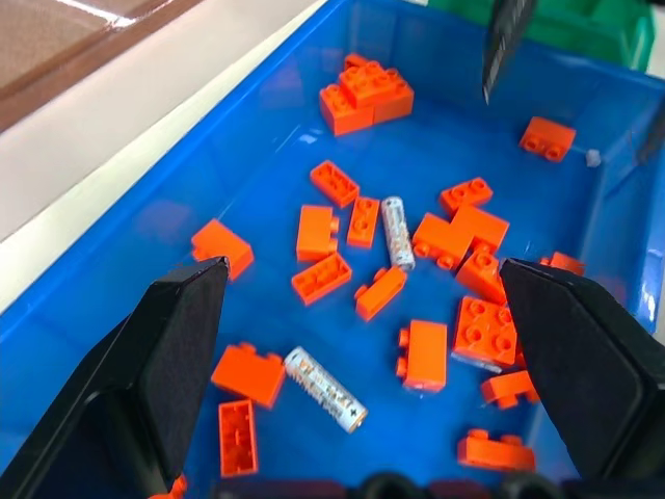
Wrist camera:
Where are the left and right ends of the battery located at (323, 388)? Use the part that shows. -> (288, 354) and (359, 424)
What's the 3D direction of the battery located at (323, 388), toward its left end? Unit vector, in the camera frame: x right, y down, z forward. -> [-0.72, -0.58, 0.38]
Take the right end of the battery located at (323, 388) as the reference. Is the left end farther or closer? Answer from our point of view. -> farther
